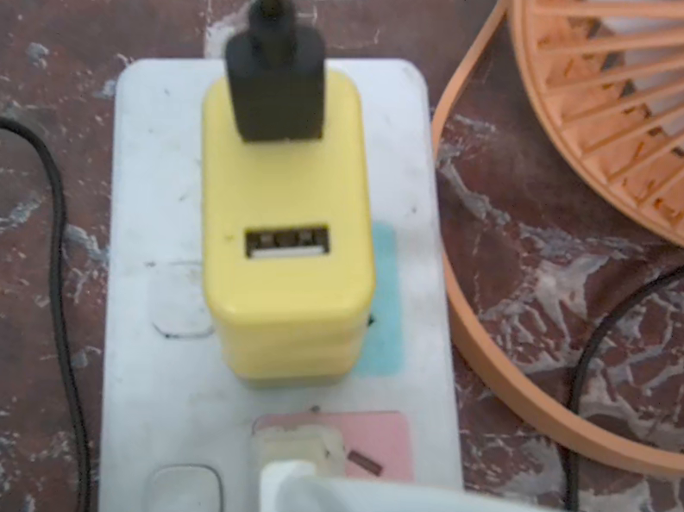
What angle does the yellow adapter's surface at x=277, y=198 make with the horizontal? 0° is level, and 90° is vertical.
3 degrees
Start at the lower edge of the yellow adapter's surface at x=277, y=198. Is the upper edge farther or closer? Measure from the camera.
Farther
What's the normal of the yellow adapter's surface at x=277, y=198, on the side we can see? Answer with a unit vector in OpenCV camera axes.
x=0.06, y=-0.38, z=-0.92
